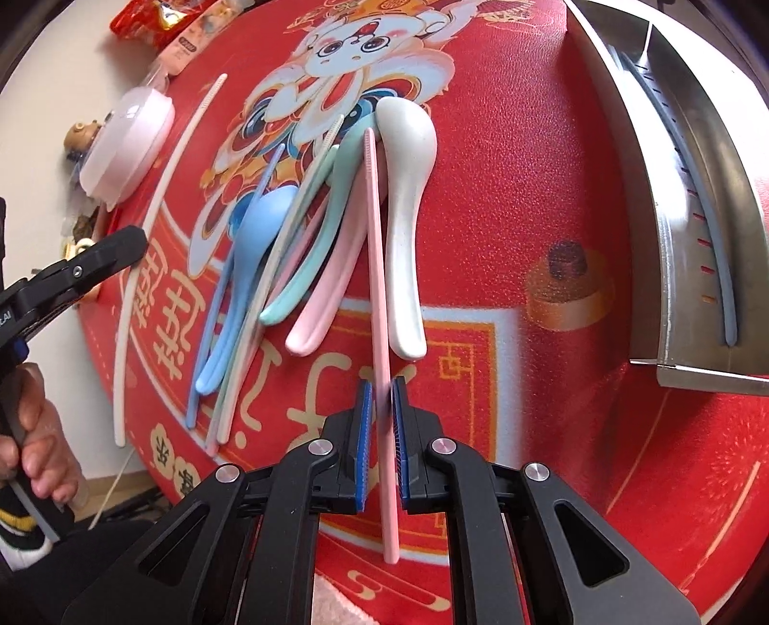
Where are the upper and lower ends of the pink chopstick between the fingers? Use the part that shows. (369, 128) and (391, 564)
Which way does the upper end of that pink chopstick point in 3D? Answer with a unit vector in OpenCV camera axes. (-0.05, -0.99, 0.16)
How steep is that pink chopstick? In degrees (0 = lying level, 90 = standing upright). 0°.
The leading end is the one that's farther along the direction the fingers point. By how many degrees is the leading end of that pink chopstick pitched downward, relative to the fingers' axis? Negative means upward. -67
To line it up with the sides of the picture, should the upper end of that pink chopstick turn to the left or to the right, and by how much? Turn it 3° right.
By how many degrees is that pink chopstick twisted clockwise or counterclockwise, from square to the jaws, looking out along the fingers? 3° CCW.
